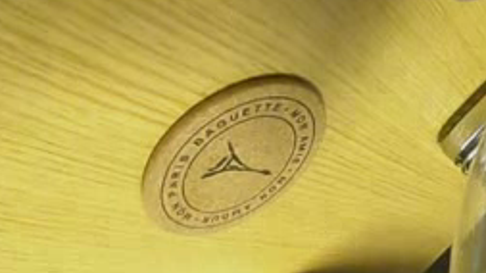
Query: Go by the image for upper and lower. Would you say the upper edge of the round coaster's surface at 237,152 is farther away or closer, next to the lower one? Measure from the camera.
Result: Closer.
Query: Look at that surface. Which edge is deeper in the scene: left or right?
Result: Right.
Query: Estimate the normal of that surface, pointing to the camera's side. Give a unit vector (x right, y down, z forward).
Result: x=0.57, y=0.50, z=-0.66
